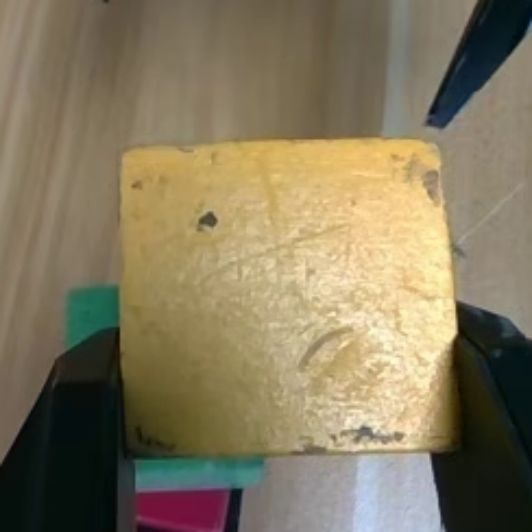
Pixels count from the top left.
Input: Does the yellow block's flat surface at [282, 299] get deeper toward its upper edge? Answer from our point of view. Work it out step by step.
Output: Normal (right, down, forward): x=0.10, y=-0.21, z=-0.97
Result: yes
